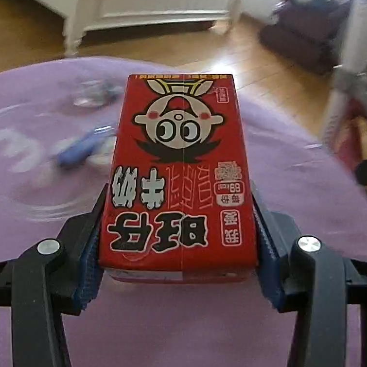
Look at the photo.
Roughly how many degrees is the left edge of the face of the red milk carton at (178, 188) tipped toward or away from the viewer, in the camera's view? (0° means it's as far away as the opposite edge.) 2° away
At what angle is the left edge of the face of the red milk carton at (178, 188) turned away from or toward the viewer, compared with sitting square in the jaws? 3° away
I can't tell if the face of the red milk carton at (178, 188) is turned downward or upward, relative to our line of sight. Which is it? up
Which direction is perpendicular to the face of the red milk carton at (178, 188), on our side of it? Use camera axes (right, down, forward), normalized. (-0.02, -0.42, -0.91)
